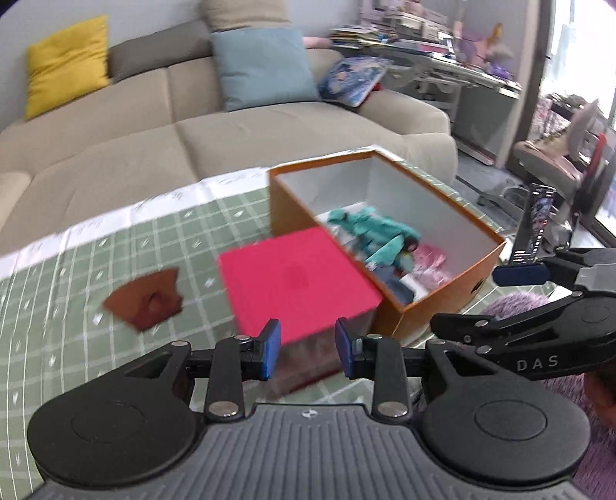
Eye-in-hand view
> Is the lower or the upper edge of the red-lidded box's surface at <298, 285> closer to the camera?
Lower.
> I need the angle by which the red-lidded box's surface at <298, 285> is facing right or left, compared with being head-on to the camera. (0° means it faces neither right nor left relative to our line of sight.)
1° right.
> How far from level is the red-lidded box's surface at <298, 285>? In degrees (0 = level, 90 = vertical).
0°.
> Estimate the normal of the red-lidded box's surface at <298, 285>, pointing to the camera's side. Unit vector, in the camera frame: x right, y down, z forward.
x=0.04, y=-0.74, z=-0.67
